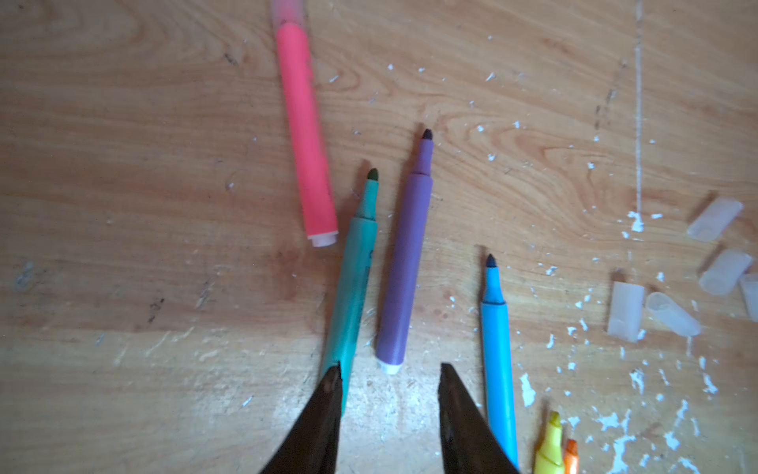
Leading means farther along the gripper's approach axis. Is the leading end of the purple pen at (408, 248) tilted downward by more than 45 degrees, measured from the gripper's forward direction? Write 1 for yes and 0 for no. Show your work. Ends: upper (429, 129); lower (386, 373)
Axis, lower to upper (right, down, forward): [0.19, -0.98, 0.00]
Fingers: [0.01, -0.47, 0.88]
Result: 0
